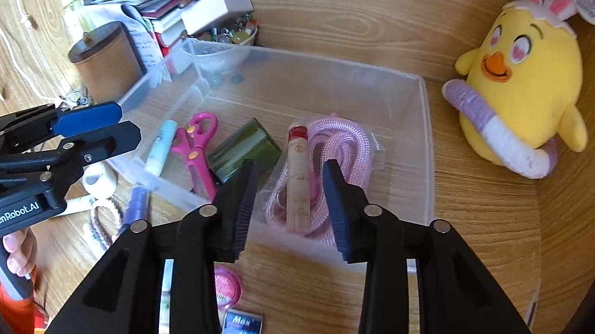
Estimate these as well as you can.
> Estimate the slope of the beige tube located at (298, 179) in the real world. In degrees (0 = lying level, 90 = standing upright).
11 deg.
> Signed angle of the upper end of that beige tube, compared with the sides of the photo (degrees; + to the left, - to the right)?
1
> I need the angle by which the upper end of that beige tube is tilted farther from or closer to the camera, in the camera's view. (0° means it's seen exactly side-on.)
17 deg farther.
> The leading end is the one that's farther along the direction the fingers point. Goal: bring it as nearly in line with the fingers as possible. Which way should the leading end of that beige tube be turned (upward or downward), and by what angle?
Turn it 42 deg down.
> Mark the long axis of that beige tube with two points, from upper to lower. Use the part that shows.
(297, 123) and (298, 235)
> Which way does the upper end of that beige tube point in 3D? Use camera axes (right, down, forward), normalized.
[-0.02, -0.94, 0.33]
